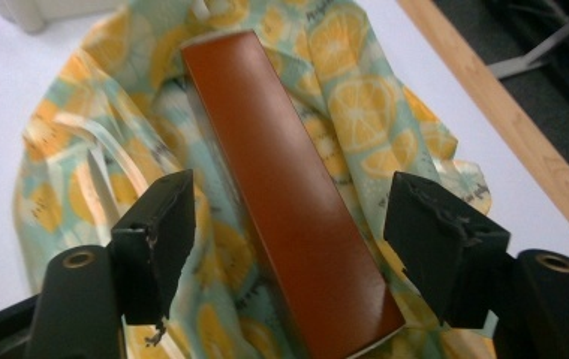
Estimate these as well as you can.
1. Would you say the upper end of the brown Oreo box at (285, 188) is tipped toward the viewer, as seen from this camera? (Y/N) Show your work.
Ends: upper (218, 31); lower (356, 355)
Axis, lower to upper (right, down, forward): x=-0.38, y=-0.89, z=0.27
Result: N
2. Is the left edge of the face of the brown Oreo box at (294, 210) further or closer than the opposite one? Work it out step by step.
Normal (right, down, forward): x=0.21, y=-0.36, z=-0.91
Result: closer
